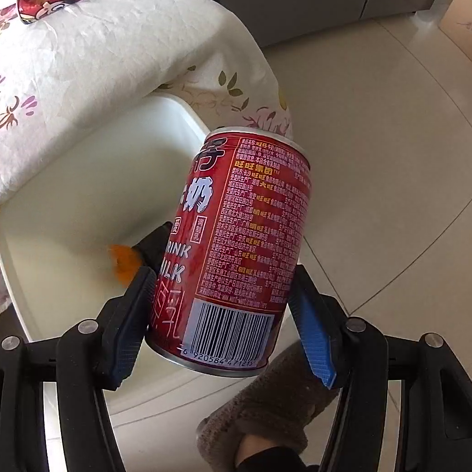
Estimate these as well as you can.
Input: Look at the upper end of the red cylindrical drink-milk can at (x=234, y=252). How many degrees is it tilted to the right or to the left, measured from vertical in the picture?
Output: To the right by 13 degrees
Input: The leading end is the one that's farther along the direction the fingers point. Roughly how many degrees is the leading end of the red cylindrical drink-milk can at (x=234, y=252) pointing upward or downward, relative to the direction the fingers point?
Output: Upward by 61 degrees
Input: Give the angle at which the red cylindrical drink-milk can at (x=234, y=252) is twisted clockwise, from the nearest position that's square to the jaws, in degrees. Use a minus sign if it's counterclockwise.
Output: 14
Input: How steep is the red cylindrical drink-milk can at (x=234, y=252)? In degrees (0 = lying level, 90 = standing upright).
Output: 1 degree
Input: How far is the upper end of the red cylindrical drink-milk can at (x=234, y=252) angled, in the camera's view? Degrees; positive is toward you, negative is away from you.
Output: -6
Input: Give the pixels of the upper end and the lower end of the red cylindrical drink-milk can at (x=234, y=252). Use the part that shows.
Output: (x=260, y=128) and (x=205, y=373)
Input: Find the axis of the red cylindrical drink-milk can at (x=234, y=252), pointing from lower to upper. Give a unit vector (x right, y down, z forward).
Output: (0.21, -0.97, 0.14)
